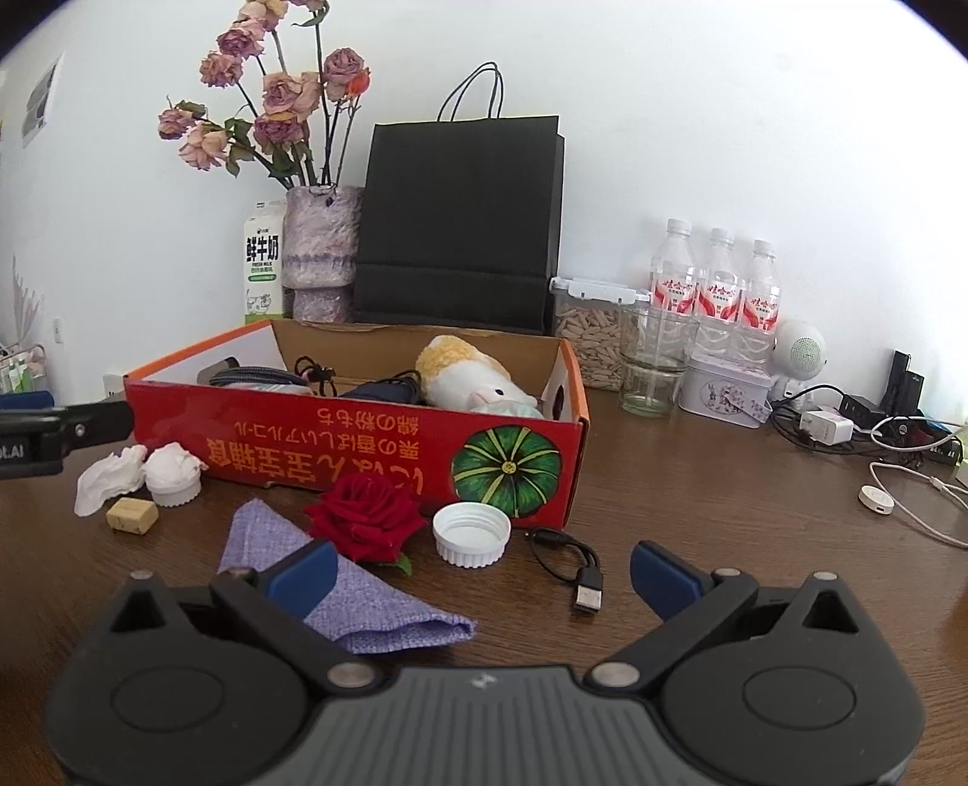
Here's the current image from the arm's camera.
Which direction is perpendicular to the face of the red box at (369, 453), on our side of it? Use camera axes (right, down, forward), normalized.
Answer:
[-0.11, 0.35, -0.93]
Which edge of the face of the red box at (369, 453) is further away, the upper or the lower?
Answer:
Lower.
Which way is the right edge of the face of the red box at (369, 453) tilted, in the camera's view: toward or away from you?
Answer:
Toward.
